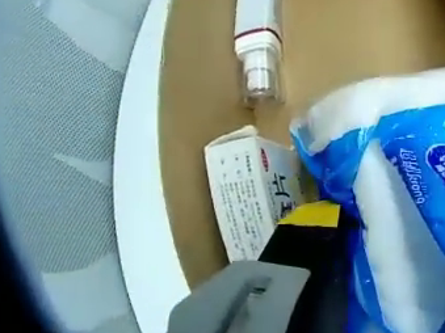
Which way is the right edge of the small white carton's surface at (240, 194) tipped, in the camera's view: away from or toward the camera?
Toward.
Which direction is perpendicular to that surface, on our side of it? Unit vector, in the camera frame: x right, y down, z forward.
(-0.57, -0.01, -0.82)
